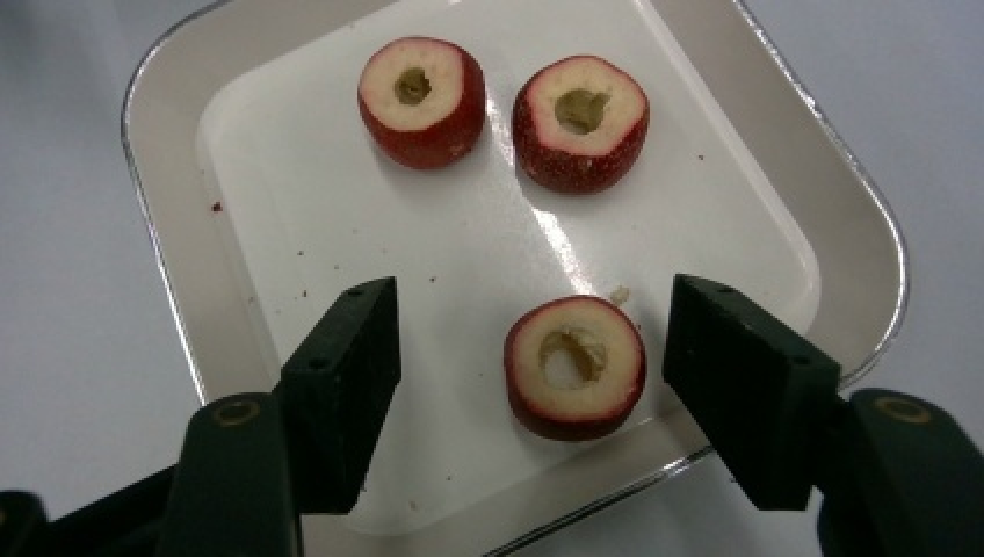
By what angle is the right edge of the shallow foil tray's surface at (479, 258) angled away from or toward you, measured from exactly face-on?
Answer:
7 degrees toward me
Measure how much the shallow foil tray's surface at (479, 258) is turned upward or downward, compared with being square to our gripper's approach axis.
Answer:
31 degrees upward
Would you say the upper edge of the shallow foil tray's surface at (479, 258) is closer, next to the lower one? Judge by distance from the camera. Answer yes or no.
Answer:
no
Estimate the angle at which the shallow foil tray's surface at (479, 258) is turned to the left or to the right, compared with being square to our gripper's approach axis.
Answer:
6 degrees to the left
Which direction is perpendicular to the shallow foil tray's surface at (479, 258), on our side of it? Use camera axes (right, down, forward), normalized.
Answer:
(-0.09, -0.23, -0.97)
